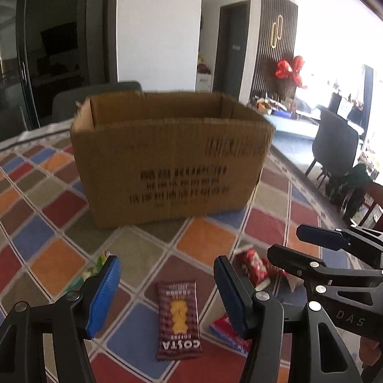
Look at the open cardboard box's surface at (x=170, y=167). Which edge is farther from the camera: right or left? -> The right edge.
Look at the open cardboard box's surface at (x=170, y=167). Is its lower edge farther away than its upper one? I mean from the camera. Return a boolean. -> True
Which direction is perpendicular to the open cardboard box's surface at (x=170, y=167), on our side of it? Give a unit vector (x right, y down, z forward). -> [0.28, 0.67, -0.69]
